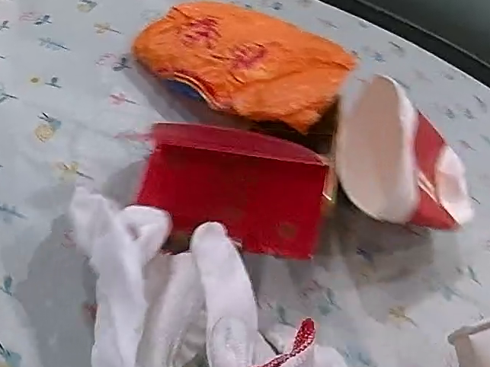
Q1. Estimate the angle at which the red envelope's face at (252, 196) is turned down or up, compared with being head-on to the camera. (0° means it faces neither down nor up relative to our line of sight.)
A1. 0°

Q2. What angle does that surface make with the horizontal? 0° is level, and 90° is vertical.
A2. 37°

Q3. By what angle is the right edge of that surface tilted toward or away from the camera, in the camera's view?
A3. away by 6°

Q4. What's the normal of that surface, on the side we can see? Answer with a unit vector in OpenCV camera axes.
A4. (0.09, -0.03, -1.00)

